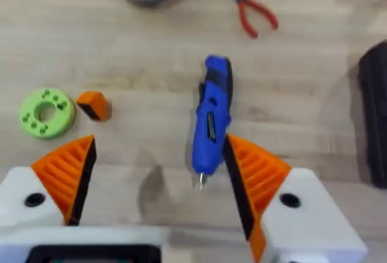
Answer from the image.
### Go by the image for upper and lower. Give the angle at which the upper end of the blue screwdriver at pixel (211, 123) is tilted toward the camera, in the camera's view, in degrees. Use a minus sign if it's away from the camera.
-23

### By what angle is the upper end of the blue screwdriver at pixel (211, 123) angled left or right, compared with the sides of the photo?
10° right

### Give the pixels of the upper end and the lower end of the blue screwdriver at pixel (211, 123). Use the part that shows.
(223, 56) and (200, 188)

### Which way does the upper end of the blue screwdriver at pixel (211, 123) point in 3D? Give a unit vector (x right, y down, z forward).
(0.18, -0.93, 0.33)

